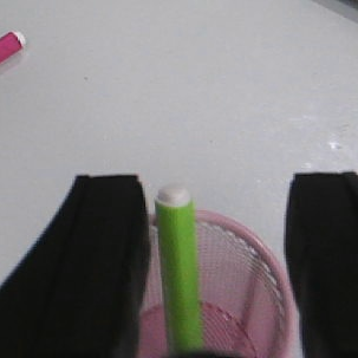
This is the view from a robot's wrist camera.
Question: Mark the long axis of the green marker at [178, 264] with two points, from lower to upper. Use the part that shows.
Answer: [184, 352] and [174, 184]

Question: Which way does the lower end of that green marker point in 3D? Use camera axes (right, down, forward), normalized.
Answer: [0.05, 0.88, 0.48]

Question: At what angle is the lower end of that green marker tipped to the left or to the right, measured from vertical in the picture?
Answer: right by 3 degrees

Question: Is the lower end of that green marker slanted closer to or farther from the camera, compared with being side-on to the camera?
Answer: farther

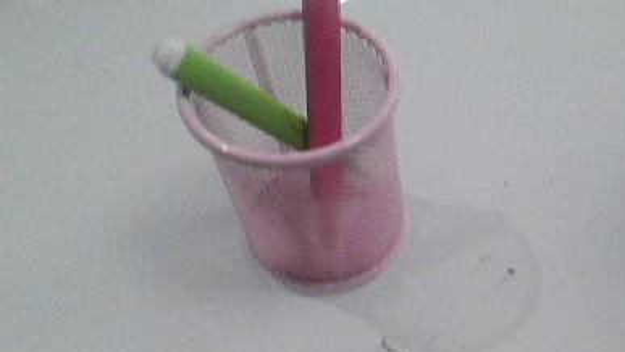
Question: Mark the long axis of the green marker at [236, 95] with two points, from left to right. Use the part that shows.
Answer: [154, 48] and [312, 139]

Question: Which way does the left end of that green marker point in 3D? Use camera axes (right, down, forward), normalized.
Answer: [-0.70, -0.36, -0.61]

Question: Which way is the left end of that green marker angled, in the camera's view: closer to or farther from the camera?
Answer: closer

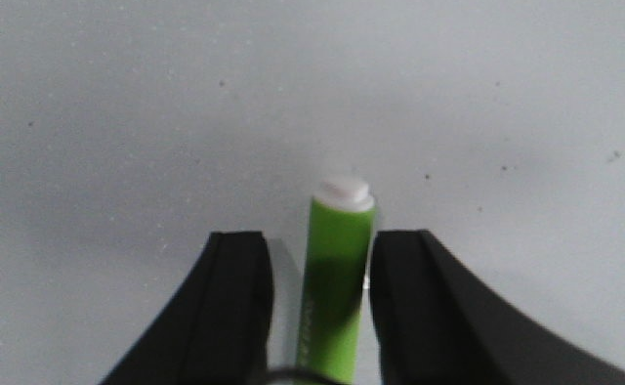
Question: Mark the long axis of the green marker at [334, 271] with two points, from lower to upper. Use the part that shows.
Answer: [322, 378] and [346, 176]

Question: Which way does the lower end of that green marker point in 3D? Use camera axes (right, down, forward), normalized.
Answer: [-0.09, 0.92, 0.38]

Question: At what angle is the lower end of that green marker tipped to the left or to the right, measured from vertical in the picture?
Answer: left by 7 degrees

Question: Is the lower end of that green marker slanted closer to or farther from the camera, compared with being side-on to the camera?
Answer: farther

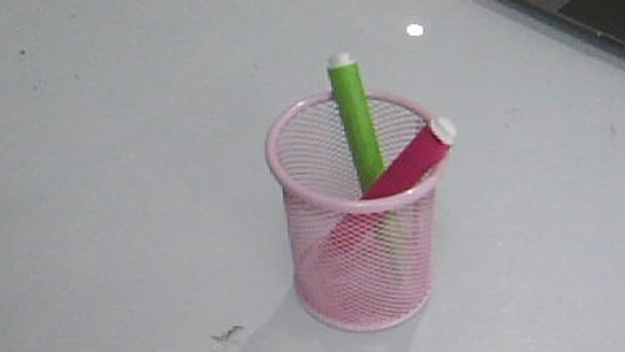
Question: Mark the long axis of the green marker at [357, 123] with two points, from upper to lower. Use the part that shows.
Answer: [338, 54] and [376, 188]

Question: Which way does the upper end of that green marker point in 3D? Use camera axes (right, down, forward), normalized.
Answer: [-0.29, -0.94, -0.17]

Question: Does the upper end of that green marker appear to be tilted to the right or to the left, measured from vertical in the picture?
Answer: left

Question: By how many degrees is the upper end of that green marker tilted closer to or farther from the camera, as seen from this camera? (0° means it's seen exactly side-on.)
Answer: closer by 8 degrees

